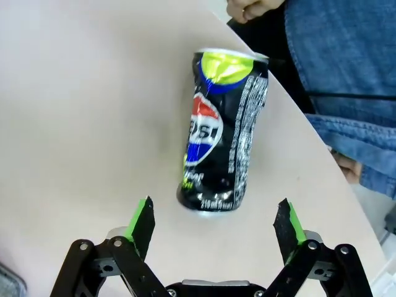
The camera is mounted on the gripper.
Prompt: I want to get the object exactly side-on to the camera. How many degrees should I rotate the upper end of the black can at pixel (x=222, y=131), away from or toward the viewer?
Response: turn it 13 degrees away from the viewer

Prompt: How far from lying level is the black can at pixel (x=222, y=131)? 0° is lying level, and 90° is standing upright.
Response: 0 degrees

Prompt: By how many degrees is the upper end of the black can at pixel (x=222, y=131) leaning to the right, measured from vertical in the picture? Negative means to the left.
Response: 9

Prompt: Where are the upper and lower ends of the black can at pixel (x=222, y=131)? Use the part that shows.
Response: (x=234, y=49) and (x=208, y=213)

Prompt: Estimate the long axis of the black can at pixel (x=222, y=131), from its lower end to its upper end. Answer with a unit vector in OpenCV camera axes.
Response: [0.13, -0.95, -0.29]

